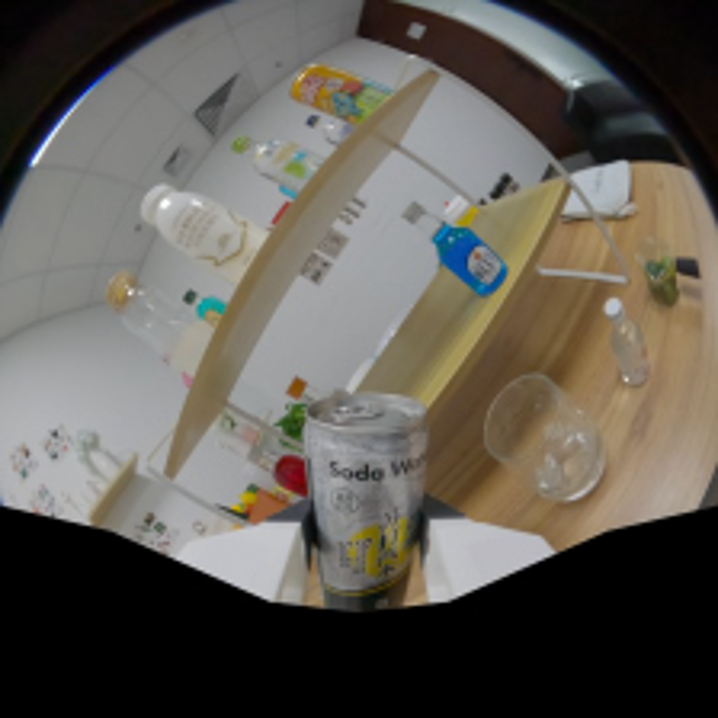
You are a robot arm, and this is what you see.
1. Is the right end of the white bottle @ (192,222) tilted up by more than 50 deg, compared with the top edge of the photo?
No.
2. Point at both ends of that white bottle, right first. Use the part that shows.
(241,249) and (145,198)
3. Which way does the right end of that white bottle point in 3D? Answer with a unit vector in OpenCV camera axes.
(0.84, 0.52, 0.12)
